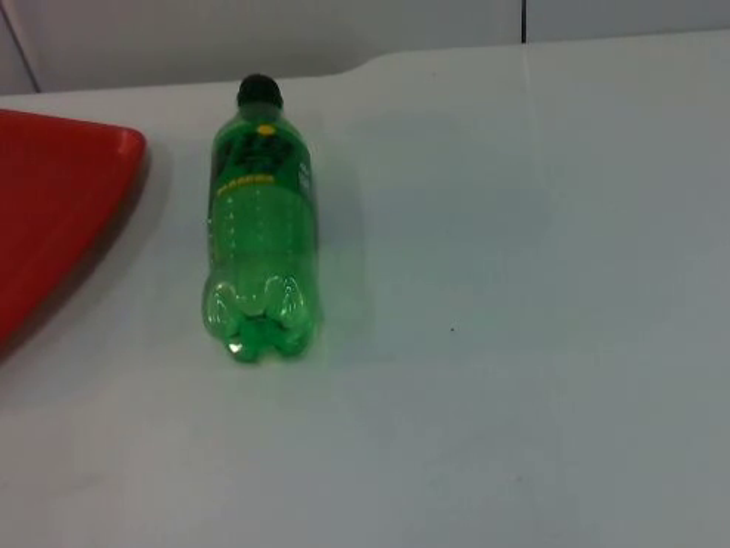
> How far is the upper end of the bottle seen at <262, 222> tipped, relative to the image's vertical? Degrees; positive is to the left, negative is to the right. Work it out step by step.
Ends: upper <255, 75>; lower <268, 360>
Result: 3
